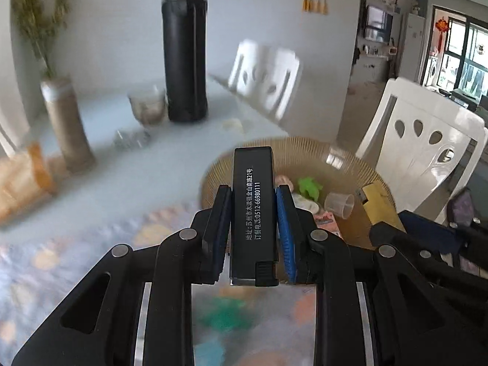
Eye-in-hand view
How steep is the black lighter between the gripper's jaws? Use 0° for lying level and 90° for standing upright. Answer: 16°.
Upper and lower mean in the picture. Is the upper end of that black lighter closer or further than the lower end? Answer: Further.
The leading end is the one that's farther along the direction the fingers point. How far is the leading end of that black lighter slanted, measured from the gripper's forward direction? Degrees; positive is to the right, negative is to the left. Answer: 0
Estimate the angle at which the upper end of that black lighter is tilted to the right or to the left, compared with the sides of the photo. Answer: 0°.
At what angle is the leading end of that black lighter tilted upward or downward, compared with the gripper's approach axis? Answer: 30° upward.
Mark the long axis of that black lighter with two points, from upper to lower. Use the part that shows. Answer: 253,146 and 254,287
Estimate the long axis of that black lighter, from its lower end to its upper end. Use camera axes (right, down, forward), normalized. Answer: (0.02, -0.85, 0.53)
